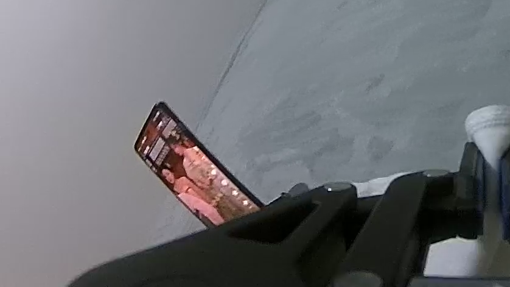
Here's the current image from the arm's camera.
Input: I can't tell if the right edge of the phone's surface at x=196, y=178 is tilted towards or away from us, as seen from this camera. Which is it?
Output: towards us
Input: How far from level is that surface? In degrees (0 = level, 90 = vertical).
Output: 57°
